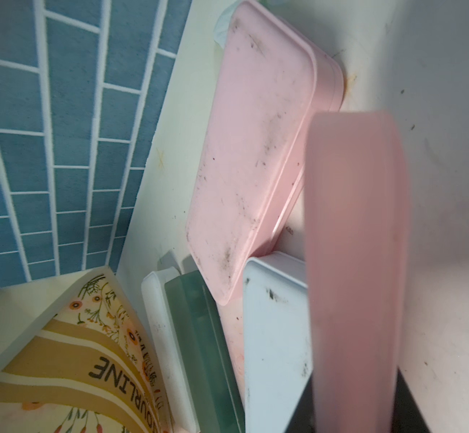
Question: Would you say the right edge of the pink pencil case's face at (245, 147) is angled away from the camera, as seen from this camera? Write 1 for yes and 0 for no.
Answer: 0

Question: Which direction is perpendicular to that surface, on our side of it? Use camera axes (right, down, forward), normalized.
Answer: (-0.86, 0.12, -0.49)

